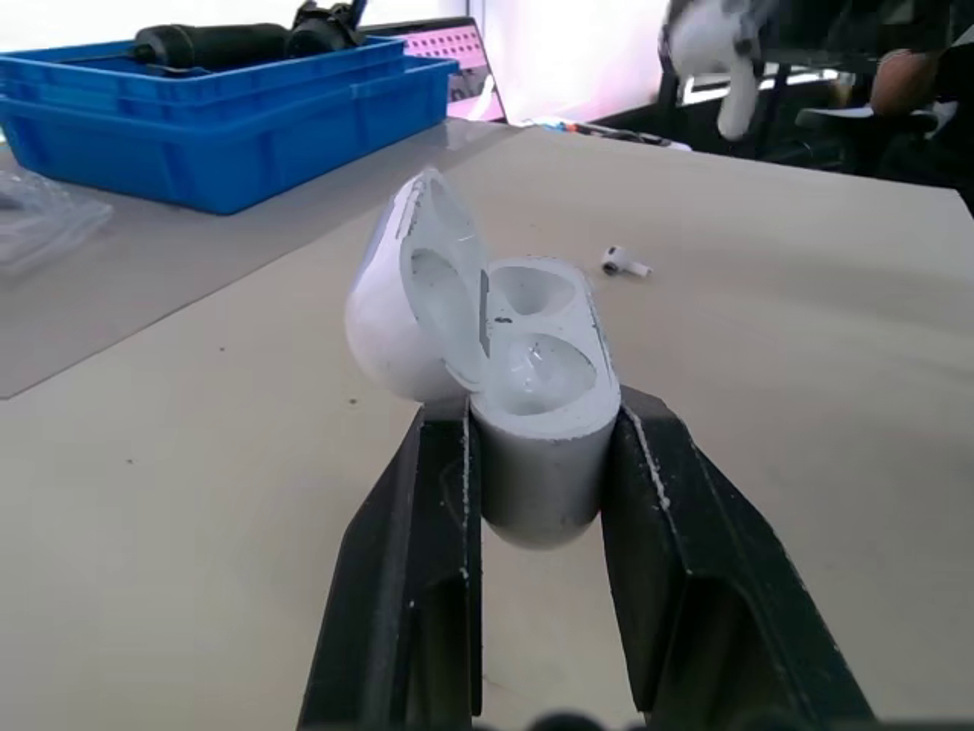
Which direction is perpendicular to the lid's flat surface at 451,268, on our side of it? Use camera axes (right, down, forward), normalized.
(0.86, -0.42, -0.28)
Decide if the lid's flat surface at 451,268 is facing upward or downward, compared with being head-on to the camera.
up
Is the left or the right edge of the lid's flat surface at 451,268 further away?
right
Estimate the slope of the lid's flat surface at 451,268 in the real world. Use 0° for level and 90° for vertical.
58 degrees
